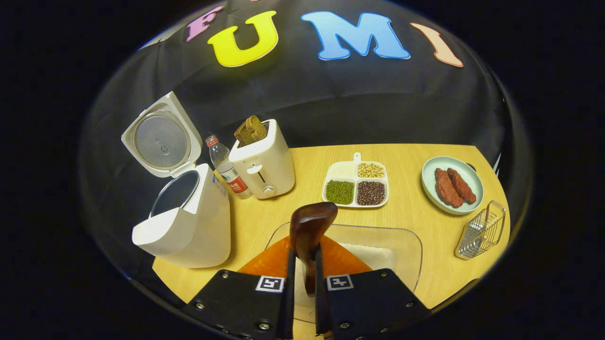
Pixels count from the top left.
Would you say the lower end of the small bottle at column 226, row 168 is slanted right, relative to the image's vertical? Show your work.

Ends: lower column 246, row 198; upper column 209, row 136
Result: Yes

